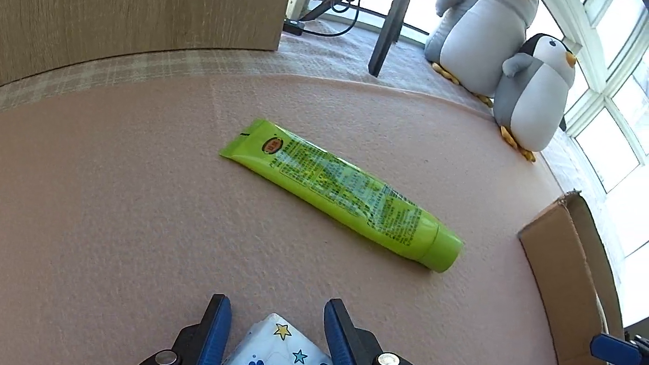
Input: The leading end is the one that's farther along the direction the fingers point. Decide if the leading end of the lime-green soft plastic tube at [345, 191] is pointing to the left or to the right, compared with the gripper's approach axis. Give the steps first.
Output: Ends: left [231, 129]; right [454, 261]
Axis, right to left (right, down, forward): x=-0.86, y=-0.49, z=0.12
Fingers: x=-0.17, y=-0.11, z=0.98
Result: to the left
